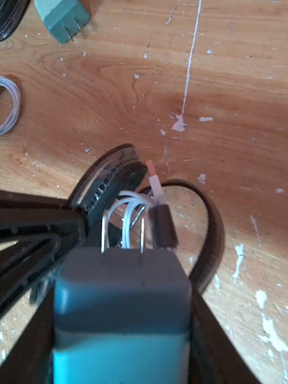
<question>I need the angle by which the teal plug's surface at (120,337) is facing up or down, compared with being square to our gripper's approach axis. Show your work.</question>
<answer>Normal (right, down, forward): x=0.10, y=0.14, z=-0.99
Fingers: x=-0.06, y=-0.57, z=0.82
Result: 27 deg up</answer>
